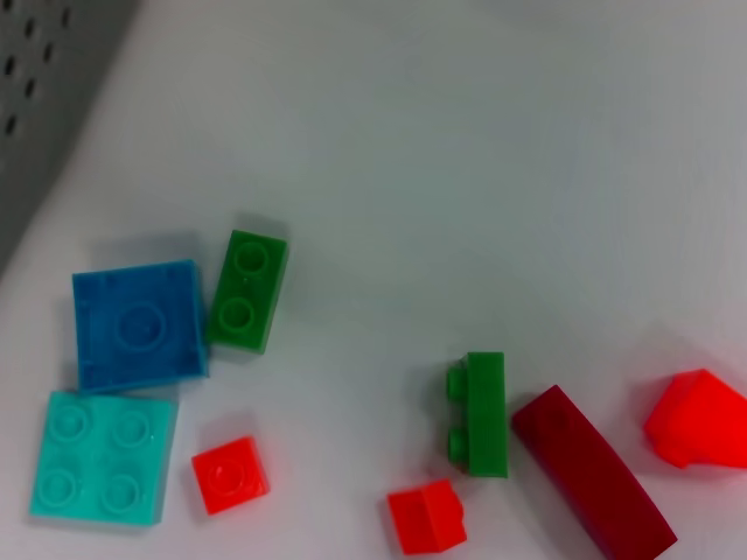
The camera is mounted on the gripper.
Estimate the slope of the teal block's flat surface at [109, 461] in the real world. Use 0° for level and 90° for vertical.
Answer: 2 deg
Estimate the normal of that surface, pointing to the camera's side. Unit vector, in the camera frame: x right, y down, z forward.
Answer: (0.00, -0.22, -0.98)
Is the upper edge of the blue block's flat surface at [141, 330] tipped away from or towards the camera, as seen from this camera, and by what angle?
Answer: 8 deg away
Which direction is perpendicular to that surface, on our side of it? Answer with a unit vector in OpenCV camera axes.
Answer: (0.02, -0.19, -0.98)
